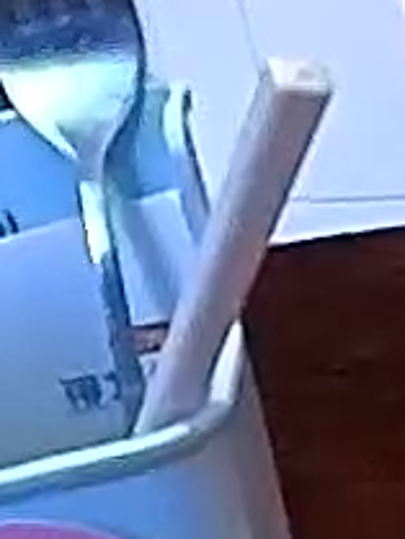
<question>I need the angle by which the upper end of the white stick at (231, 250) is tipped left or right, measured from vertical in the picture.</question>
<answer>right by 22 deg</answer>
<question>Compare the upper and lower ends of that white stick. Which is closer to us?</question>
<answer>upper</answer>
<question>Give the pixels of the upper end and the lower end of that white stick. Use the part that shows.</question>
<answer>(306, 60) and (156, 440)</answer>
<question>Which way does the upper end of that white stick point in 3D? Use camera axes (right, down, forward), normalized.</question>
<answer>x=0.25, y=-0.67, z=-0.70</answer>
